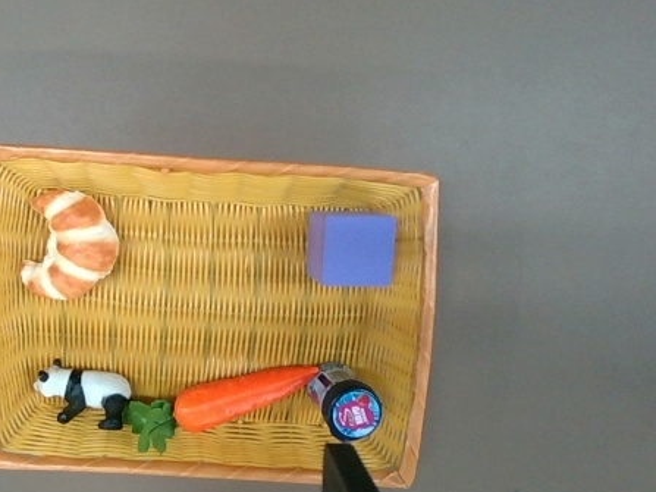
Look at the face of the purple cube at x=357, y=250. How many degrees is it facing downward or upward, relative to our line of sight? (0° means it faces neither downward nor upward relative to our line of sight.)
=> down by 7°
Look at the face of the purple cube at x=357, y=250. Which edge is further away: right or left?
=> right
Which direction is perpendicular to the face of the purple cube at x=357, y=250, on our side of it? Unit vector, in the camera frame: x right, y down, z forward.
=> [0.25, 0.10, -0.96]
